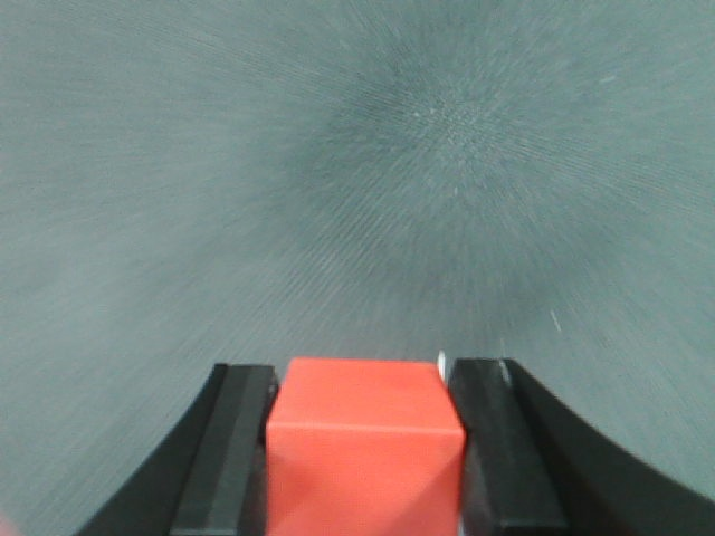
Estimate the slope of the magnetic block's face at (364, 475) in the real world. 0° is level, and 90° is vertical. 22 deg
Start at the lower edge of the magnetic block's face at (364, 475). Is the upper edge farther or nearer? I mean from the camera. nearer
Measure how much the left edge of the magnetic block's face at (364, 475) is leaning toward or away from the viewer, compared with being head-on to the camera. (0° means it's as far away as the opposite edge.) 1 deg away
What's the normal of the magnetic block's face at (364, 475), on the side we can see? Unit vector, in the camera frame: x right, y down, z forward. [-0.03, 0.29, -0.96]
